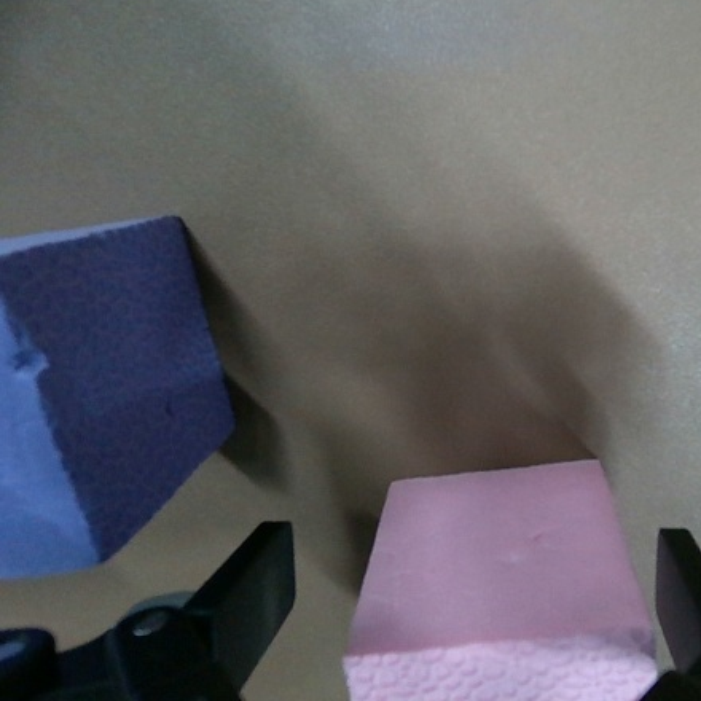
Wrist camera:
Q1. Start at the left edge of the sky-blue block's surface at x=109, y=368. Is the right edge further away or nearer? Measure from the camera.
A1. Further away.

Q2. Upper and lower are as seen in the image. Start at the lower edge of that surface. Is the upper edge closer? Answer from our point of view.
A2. No.

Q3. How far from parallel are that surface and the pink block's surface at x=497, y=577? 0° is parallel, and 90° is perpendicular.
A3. 88°.

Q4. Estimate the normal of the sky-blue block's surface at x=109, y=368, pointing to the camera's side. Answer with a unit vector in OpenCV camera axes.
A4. (0.95, -0.11, -0.30)

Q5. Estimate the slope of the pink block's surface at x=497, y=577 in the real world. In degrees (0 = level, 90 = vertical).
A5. 90°.

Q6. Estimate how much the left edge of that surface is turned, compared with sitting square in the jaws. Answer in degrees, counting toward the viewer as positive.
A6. -4

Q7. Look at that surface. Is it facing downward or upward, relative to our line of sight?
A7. Up.

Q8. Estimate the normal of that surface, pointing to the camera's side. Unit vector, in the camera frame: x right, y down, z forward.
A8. (-0.17, -0.94, -0.29)

